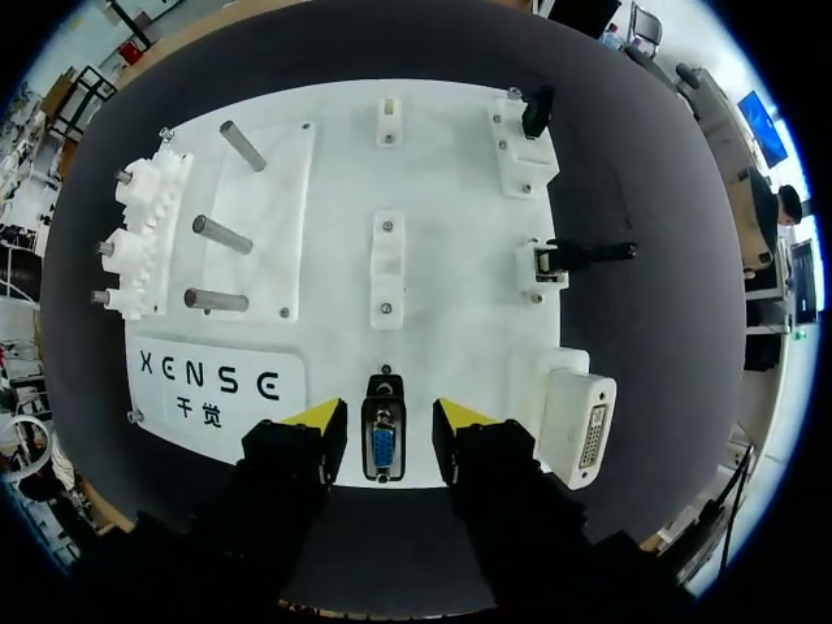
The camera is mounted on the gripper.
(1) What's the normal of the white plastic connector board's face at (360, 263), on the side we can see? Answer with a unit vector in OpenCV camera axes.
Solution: (0.10, -0.01, -0.99)
